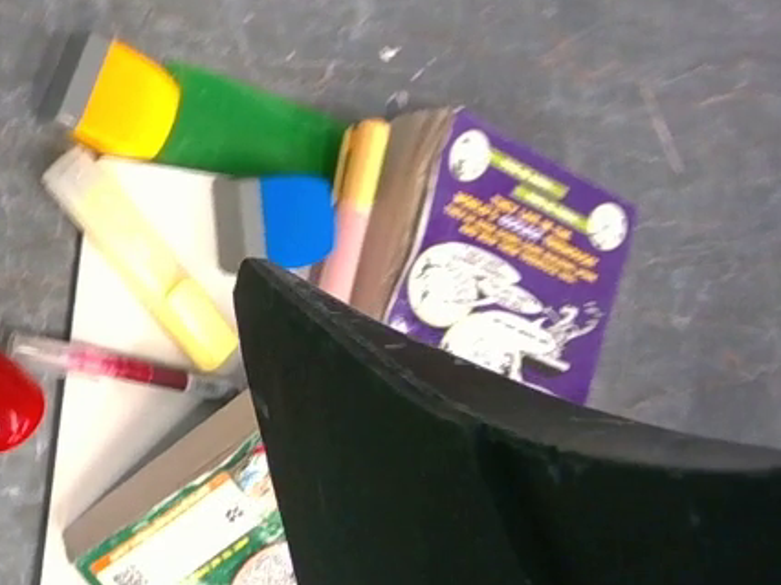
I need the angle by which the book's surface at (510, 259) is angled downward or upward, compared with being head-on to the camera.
down by 5°

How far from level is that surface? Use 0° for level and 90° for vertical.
7°

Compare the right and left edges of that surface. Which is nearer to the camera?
left

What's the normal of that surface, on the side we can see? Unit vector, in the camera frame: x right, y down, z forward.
(0.64, 0.10, -0.76)

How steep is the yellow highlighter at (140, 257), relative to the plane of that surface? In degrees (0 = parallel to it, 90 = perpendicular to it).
1°

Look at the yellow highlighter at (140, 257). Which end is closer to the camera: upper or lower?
upper

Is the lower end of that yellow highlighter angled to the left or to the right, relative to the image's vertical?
right

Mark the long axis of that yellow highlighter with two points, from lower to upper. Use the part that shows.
(227, 360) and (58, 159)

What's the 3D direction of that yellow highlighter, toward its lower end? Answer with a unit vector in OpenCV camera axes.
(0.50, 0.71, 0.49)

